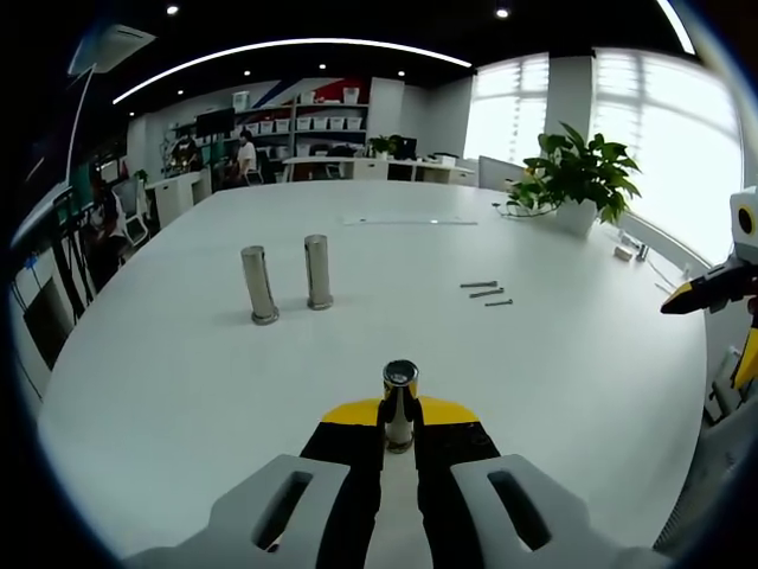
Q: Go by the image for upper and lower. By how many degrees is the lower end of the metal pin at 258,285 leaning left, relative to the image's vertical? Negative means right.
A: -12
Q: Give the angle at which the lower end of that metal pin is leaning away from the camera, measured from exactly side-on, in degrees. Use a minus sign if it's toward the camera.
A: 28
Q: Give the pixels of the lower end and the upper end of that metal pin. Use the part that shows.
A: 268,323 and 251,246
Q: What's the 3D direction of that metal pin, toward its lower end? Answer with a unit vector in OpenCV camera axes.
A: (-0.04, 0.86, 0.50)
